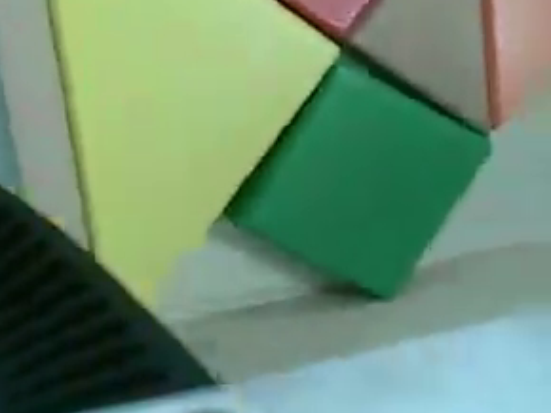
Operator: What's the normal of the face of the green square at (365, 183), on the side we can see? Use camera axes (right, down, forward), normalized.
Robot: x=0.43, y=0.45, z=-0.78
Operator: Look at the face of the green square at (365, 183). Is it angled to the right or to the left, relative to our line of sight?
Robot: to the right
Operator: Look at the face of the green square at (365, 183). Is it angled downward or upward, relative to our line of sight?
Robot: downward
